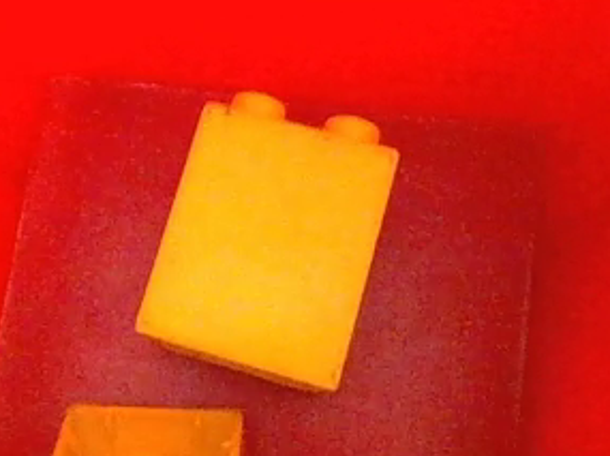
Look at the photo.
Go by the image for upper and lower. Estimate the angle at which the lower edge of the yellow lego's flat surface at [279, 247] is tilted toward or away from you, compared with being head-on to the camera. 13° toward
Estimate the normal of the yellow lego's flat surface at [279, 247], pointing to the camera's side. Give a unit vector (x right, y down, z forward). x=0.04, y=-0.25, z=-0.97
